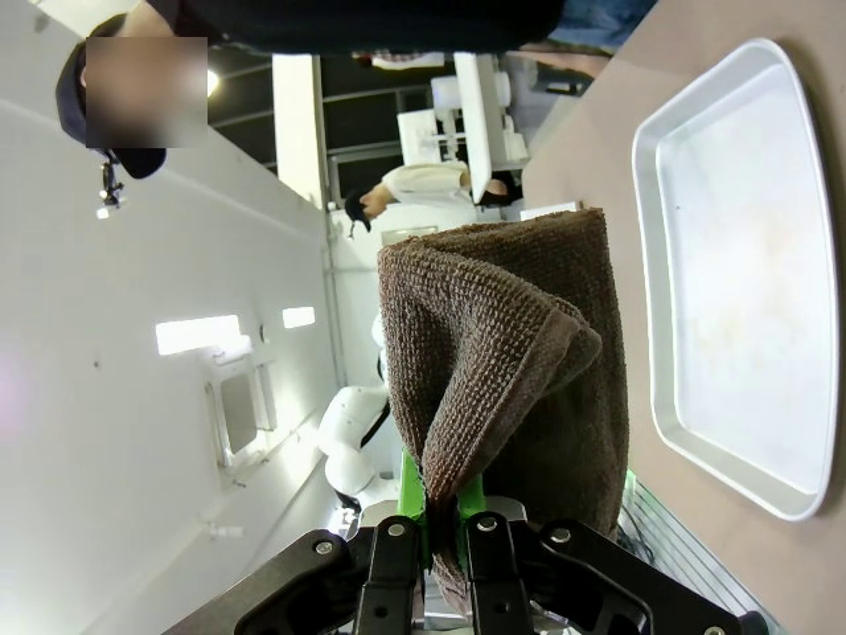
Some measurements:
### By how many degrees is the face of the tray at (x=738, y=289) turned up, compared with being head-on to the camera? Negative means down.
-8

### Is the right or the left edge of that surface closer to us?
the right edge

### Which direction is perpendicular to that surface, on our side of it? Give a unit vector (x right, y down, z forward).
(-0.99, 0.11, 0.02)

